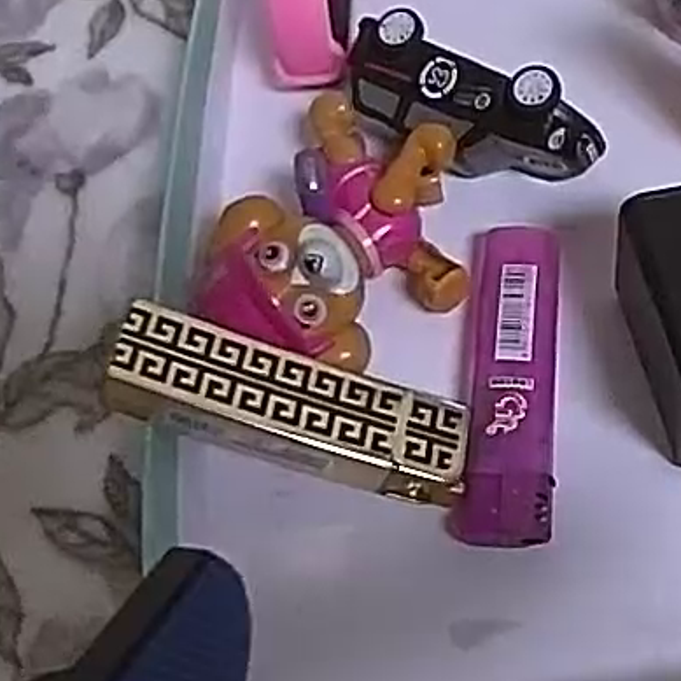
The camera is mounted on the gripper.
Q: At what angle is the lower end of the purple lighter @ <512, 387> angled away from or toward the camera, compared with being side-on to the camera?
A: toward the camera by 27°
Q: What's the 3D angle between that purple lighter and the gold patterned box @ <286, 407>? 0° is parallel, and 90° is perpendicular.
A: 82°
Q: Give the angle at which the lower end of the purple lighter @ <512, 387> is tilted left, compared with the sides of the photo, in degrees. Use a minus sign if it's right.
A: 2
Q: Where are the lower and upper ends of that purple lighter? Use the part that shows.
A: <508, 549> and <519, 226>
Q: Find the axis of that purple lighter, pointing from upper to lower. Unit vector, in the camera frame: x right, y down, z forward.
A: (-0.12, 0.87, -0.47)
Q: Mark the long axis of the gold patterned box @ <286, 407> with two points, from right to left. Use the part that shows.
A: <470, 469> and <106, 340>
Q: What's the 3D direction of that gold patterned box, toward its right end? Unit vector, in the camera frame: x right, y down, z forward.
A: (0.94, 0.33, 0.09)
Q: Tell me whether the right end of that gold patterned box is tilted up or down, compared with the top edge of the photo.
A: down
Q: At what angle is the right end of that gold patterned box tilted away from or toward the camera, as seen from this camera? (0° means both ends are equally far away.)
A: away from the camera by 4°
